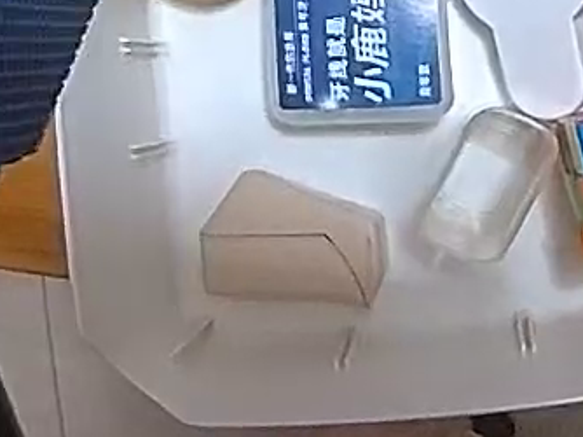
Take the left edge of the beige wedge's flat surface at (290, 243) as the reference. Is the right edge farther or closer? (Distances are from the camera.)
Closer.
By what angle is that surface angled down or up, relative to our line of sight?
10 degrees down.
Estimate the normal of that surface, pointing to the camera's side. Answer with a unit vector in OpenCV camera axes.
(-0.14, 0.14, -0.98)
